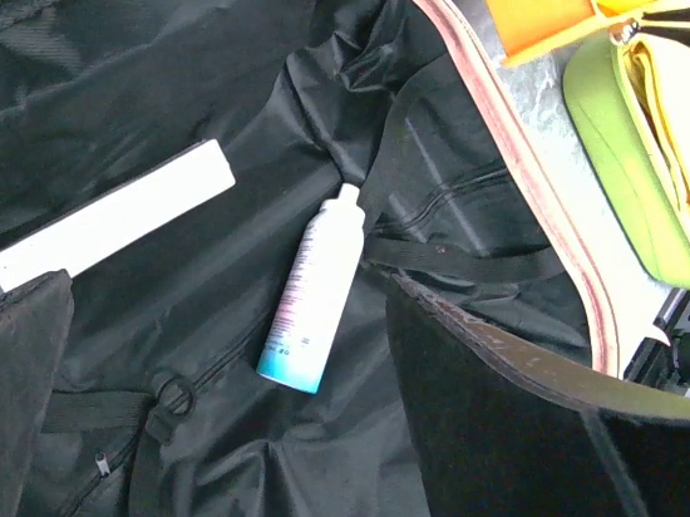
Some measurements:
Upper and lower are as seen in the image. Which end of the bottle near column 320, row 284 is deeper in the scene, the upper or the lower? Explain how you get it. Ends: lower column 285, row 385; upper column 353, row 185
Axis, upper to lower (right, down, forward): x=-0.30, y=0.89, z=-0.35
Result: The upper end
